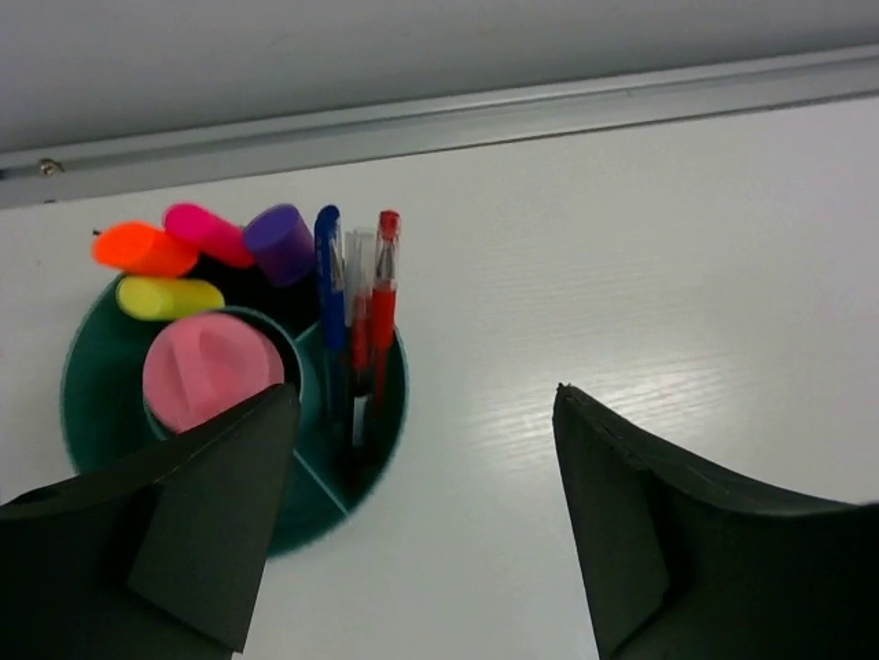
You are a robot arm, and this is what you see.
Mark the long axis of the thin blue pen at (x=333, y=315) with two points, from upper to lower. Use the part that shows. (x=328, y=205) and (x=338, y=423)
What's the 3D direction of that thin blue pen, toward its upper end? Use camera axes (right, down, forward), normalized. x=0.08, y=-0.80, z=-0.59
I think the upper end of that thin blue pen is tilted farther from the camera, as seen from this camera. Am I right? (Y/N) N
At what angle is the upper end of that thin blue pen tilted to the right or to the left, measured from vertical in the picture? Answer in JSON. {"direction": "left", "degrees": 2}
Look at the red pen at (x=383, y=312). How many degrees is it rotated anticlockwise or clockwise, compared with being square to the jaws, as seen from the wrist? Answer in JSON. {"direction": "clockwise", "degrees": 7}
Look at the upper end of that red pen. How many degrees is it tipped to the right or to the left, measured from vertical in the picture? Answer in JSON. {"direction": "right", "degrees": 3}
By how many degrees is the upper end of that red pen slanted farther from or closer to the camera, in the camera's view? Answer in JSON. {"direction": "closer", "degrees": 35}
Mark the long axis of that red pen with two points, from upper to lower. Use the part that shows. (x=389, y=210) and (x=377, y=413)
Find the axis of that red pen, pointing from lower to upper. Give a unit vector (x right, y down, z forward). x=0.11, y=-0.81, z=-0.58
